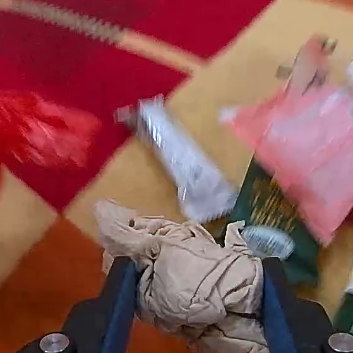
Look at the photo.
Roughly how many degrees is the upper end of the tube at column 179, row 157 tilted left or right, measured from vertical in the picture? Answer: Left by 36°
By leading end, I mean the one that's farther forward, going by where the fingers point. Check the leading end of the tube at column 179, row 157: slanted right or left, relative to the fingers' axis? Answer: Left
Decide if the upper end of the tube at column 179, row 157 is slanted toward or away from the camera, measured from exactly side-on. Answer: Away
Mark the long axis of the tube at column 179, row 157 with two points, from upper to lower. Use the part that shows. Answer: column 135, row 97 and column 222, row 217
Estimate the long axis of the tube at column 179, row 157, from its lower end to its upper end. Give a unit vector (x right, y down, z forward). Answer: (-0.52, -0.74, 0.43)
